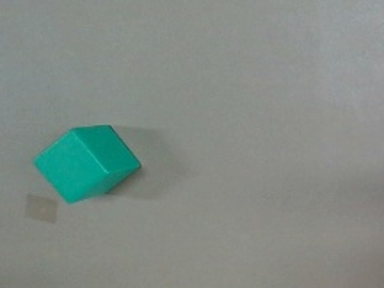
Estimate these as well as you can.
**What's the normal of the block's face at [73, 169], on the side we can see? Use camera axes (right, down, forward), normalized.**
[-0.43, 0.13, -0.89]

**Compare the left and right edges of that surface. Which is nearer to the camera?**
the right edge

